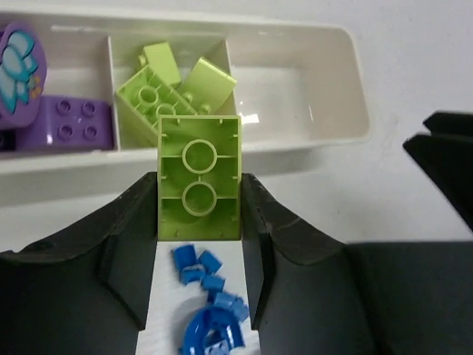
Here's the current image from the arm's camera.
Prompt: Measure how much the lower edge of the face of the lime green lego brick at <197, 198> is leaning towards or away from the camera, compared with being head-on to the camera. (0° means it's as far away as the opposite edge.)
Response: away by 6 deg

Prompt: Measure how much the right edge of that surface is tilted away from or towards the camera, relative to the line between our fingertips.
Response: away by 1 deg

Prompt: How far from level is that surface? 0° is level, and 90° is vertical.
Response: 21 deg

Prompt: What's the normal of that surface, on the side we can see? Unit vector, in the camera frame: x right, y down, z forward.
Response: (0.06, 0.04, -1.00)

